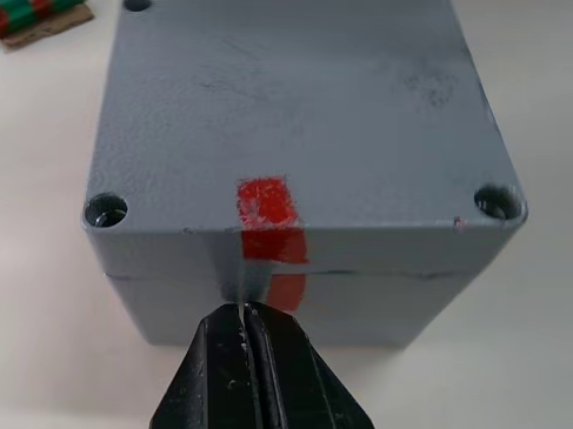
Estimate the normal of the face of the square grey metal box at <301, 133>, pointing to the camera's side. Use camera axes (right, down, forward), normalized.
[0.09, -0.57, -0.82]
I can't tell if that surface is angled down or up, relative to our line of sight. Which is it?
up
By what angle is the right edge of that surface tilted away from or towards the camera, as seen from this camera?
8 degrees away from the camera
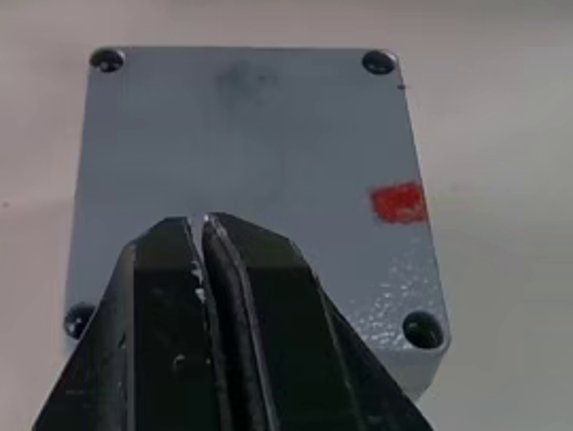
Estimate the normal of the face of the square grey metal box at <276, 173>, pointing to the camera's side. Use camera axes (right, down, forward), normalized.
[0.12, -0.54, -0.83]
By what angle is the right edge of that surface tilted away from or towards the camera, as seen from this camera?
8 degrees away from the camera
